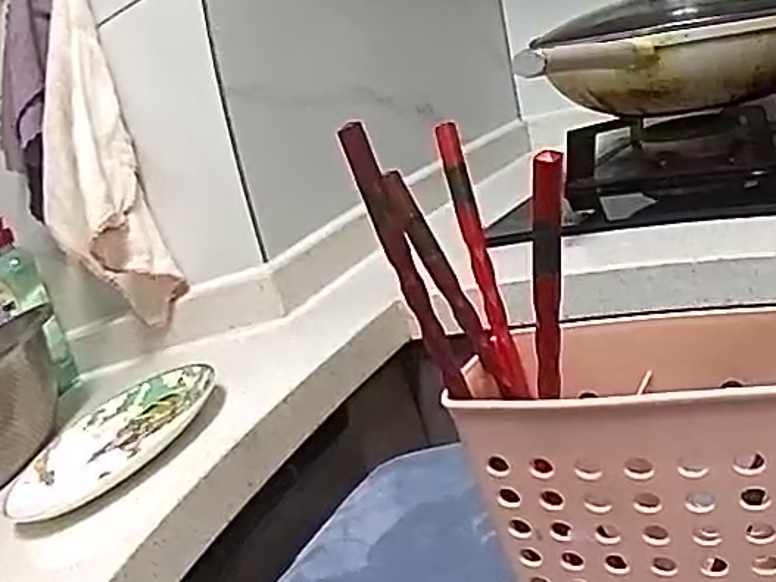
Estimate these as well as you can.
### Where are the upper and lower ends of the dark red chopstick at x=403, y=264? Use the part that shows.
x=347, y=124 and x=464, y=404

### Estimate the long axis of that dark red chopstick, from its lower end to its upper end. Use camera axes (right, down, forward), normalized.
(-0.43, -0.89, -0.14)

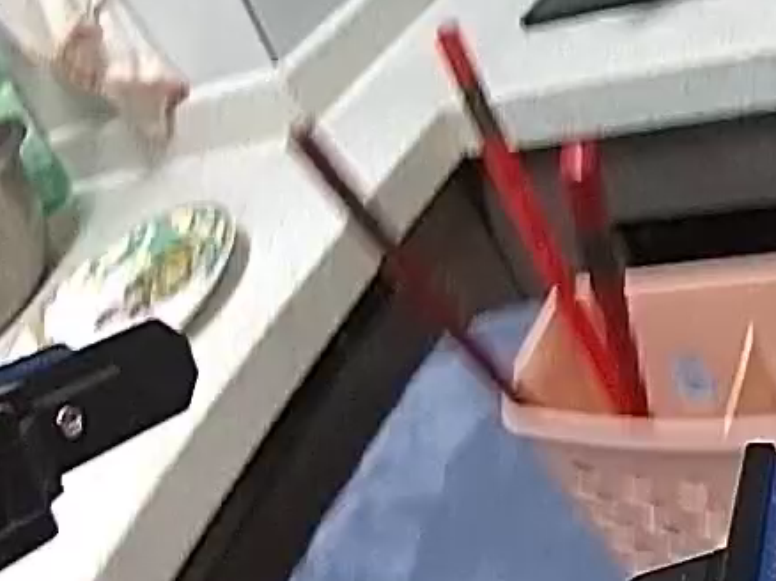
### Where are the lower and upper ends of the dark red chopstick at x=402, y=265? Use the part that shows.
x=517, y=402 and x=294, y=125

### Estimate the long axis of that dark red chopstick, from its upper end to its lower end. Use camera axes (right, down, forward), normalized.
(0.59, 0.68, 0.43)

